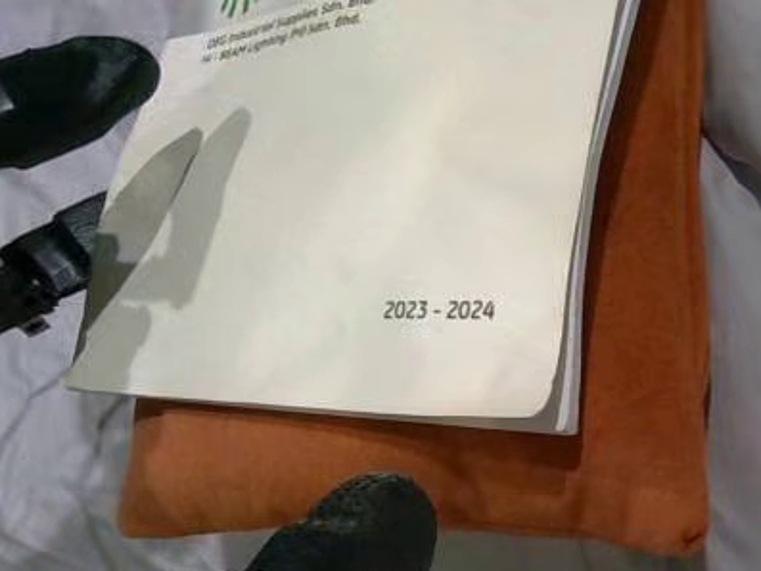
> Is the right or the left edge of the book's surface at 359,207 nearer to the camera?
The right edge.
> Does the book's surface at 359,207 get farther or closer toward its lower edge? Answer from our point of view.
Closer.
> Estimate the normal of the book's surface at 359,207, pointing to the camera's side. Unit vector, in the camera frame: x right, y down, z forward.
[-0.64, -0.35, -0.68]
